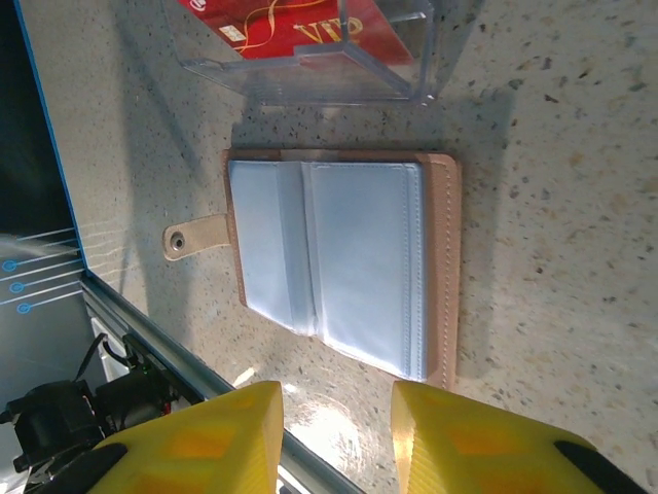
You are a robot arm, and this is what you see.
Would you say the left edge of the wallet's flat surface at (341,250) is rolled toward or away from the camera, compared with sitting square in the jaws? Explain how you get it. Normal (right, down, forward): (-0.70, 0.25, -0.67)
Line between the fingertips: (1.00, -0.01, -0.01)
Result: away from the camera
